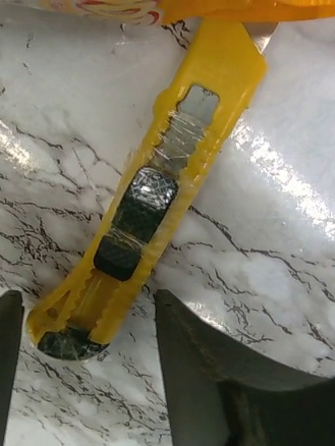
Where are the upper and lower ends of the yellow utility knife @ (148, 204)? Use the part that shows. (245, 23) and (62, 363)
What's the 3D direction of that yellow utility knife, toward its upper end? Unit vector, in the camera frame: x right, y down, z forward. [0.47, -0.84, -0.25]
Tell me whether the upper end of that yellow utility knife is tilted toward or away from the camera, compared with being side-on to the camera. Toward.
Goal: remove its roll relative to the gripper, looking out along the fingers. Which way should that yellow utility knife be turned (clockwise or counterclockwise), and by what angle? Turn it 28° counterclockwise.
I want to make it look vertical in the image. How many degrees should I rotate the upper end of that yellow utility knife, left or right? Turn it 28° left.
